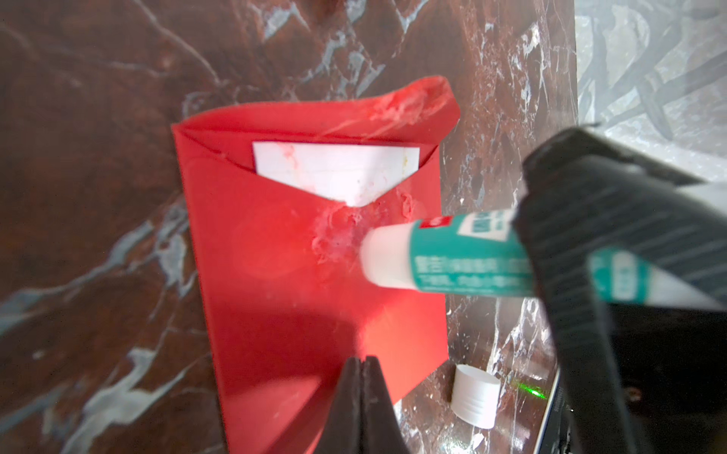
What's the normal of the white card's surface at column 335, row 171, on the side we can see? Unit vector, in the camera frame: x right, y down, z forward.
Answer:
(0.66, 0.06, -0.75)
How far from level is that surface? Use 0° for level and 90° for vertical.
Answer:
1 deg
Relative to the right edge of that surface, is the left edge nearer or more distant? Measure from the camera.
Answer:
nearer
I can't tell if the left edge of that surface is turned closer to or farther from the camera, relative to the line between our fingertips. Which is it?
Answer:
closer to the camera
